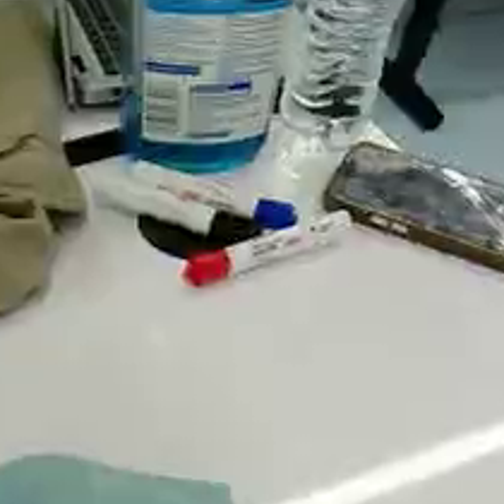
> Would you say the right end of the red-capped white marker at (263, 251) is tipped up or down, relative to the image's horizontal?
up
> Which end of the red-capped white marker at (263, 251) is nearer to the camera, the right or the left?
left
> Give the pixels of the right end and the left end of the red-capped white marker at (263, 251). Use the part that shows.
(349, 224) and (183, 275)
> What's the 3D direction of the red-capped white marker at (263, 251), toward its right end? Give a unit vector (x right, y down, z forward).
x=0.85, y=-0.19, z=0.50
